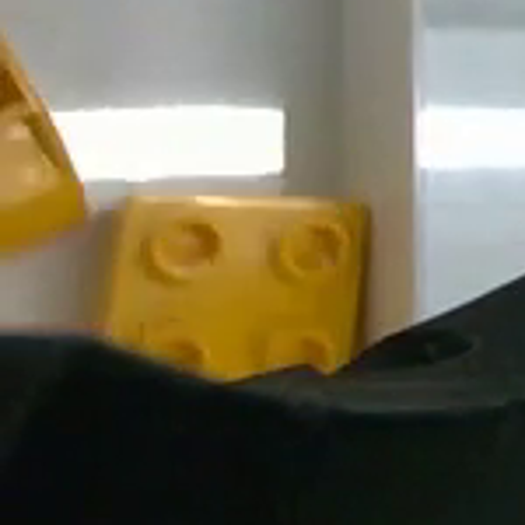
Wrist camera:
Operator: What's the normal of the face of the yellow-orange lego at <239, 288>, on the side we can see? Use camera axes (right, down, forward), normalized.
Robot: x=0.16, y=-0.07, z=-0.98
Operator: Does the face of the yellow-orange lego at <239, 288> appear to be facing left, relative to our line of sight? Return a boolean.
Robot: False
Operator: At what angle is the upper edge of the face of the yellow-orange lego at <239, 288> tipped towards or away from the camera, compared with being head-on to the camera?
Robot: Away by 3°.
